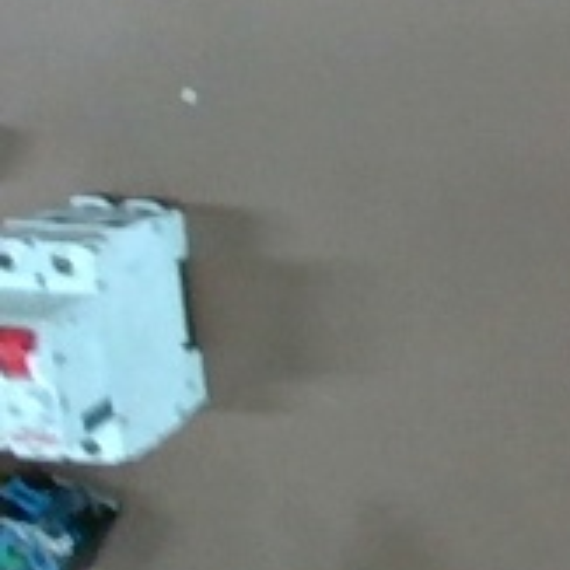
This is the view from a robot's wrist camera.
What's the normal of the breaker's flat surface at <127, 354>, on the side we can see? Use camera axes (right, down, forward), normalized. x=0.86, y=0.10, z=-0.49
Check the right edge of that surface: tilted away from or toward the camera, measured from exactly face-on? away
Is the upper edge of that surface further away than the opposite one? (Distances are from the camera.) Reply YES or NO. NO
